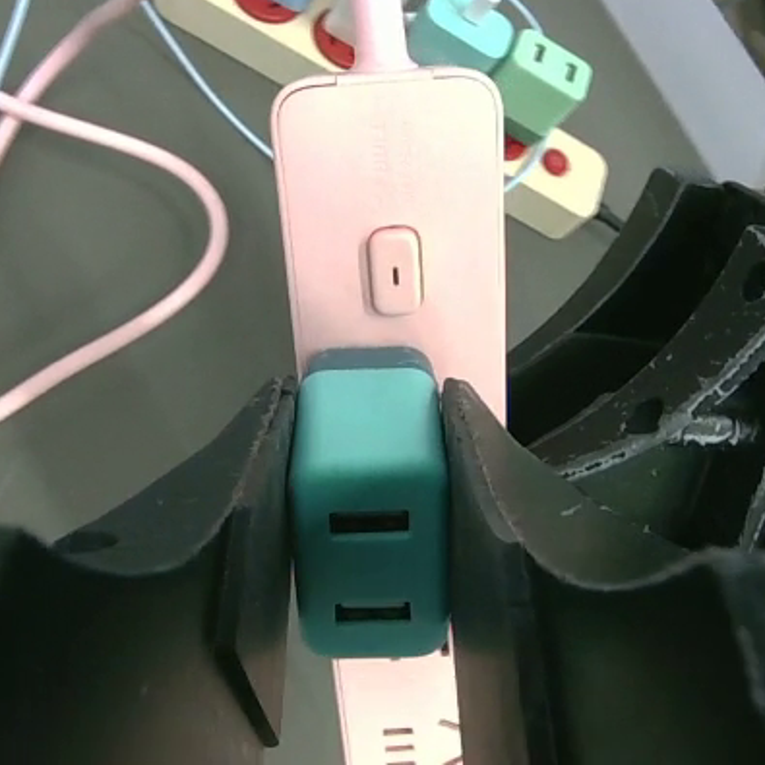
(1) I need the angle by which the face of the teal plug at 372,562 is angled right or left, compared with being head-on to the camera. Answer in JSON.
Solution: {"direction": "left", "degrees": 1}
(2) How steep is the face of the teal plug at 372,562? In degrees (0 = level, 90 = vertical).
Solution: 44°.
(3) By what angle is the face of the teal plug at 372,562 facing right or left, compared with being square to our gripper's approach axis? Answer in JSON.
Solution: {"direction": "left", "degrees": 1}
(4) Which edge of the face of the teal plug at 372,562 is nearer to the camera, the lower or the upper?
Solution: The upper edge.
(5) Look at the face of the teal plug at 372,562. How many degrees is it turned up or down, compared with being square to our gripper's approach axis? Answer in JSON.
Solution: {"direction": "up", "degrees": 32}
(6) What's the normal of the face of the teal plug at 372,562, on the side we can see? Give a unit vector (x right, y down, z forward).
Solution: (-0.01, 0.41, -0.91)
